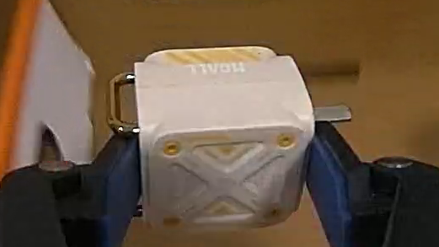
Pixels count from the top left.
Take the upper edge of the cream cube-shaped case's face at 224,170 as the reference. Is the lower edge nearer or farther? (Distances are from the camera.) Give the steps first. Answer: Normal (right, down, forward): (0.13, 0.55, -0.82)
Result: Farther
